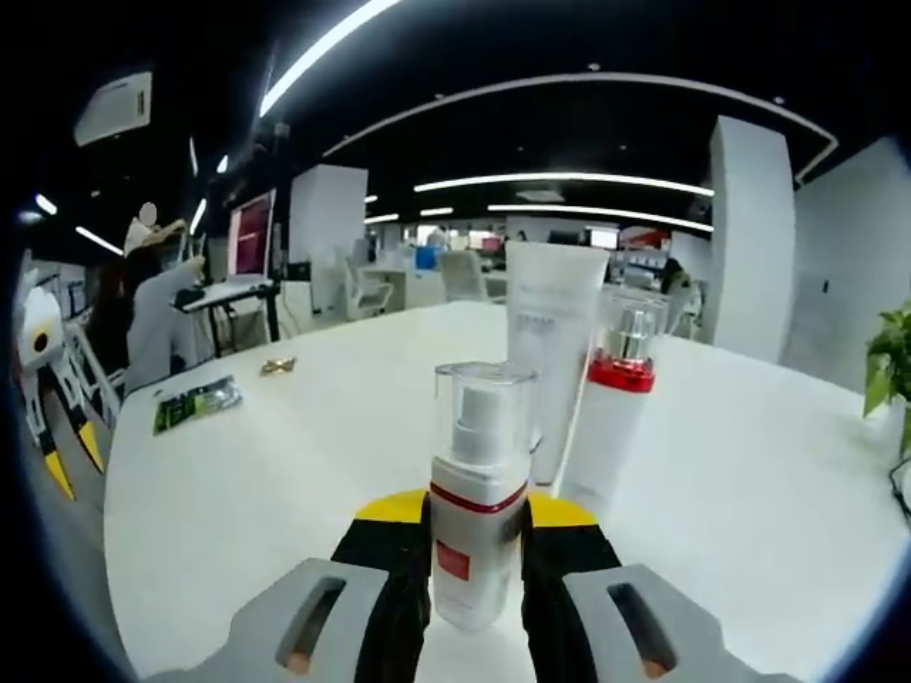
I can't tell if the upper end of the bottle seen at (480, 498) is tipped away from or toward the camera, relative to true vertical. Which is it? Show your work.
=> Ends: upper (492, 363); lower (465, 629)
Axis, lower to upper (right, down, forward): [0.08, -1.00, 0.03]
Up: [0.02, -0.96, -0.29]
Result: Away
